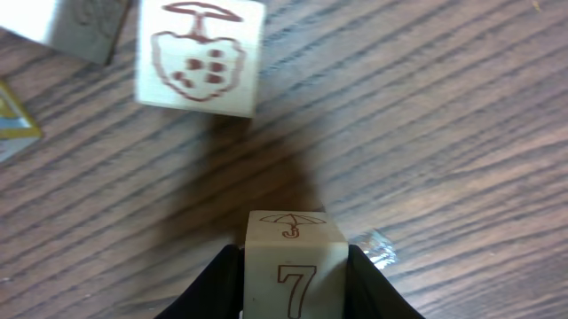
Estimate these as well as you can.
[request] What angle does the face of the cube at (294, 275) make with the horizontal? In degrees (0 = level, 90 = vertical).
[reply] 4°.
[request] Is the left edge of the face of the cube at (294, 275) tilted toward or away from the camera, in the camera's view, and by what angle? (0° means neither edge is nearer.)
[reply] 6° toward the camera.
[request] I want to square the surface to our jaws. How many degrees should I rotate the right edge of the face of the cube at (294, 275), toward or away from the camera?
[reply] Turn it 4° toward the camera.
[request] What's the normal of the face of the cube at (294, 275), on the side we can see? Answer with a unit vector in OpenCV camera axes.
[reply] (0.06, 0.07, -1.00)
